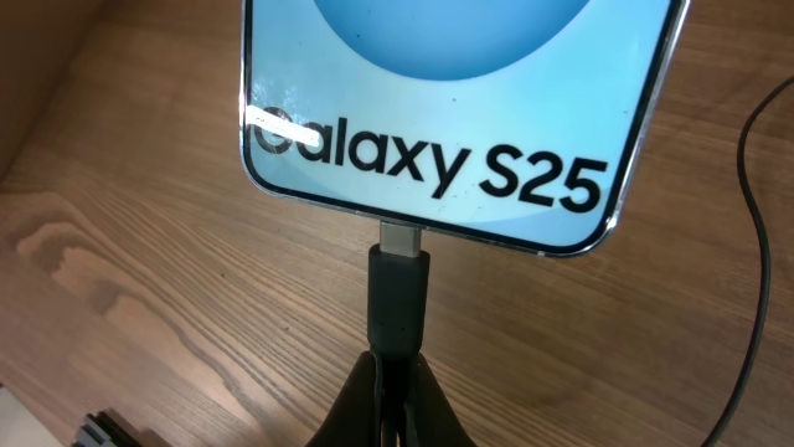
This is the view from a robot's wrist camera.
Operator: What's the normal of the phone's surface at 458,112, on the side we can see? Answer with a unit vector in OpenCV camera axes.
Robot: [-0.25, 0.19, -0.95]
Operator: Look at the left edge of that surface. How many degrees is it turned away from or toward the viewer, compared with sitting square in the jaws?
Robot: 15° away from the viewer
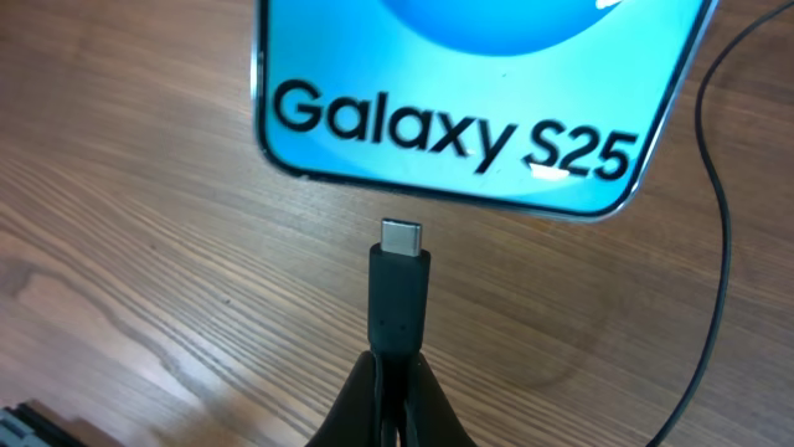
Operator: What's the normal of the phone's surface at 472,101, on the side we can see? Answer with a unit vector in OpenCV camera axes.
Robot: [-0.04, 0.38, -0.92]
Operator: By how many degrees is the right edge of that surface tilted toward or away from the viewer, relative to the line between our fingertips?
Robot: 3° toward the viewer
